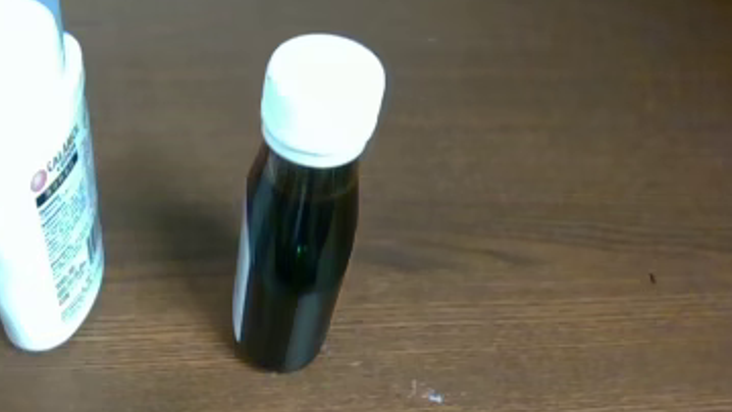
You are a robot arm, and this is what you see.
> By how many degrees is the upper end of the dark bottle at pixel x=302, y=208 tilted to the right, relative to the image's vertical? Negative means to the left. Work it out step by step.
Ends: upper x=335, y=36; lower x=270, y=369
Result: 11
